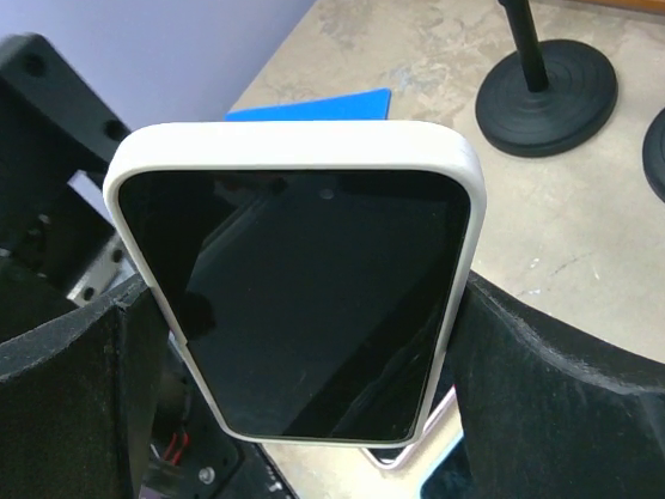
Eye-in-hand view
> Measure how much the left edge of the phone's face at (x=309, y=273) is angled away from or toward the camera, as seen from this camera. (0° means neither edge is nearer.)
6° away from the camera
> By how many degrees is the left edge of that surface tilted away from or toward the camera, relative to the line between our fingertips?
3° away from the camera
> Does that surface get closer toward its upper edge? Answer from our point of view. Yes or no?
Yes
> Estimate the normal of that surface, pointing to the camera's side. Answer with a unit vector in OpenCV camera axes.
(-0.03, 0.74, -0.67)
